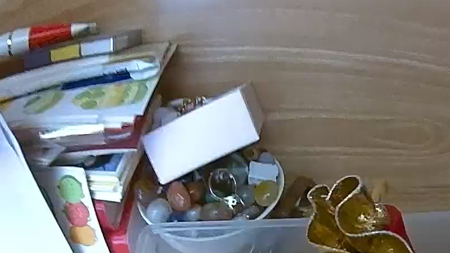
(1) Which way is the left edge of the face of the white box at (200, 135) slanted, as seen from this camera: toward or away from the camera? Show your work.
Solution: Normal (right, down, forward): x=-0.12, y=0.23, z=-0.96
Result: away from the camera
